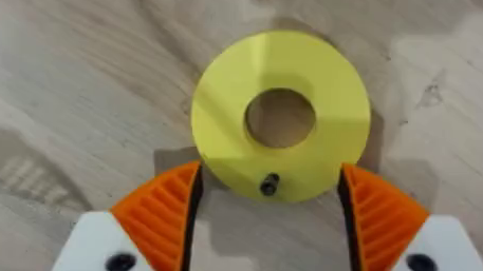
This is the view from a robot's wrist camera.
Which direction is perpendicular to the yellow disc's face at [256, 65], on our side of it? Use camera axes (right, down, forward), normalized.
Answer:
(-0.09, 0.30, -0.95)
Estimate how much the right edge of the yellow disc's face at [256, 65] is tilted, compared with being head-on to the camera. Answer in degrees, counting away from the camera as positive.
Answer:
-3
